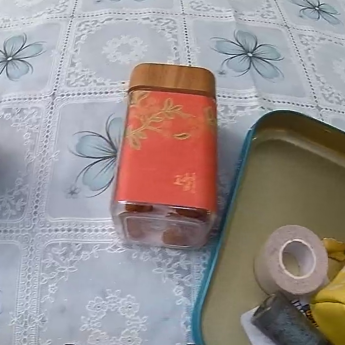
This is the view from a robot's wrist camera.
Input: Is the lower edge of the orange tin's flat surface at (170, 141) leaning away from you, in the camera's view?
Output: nope
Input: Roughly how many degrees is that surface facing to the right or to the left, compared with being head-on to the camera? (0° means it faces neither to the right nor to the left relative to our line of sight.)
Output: 3° to the right
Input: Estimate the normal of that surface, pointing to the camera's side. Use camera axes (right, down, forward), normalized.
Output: x=0.05, y=-0.49, z=-0.87
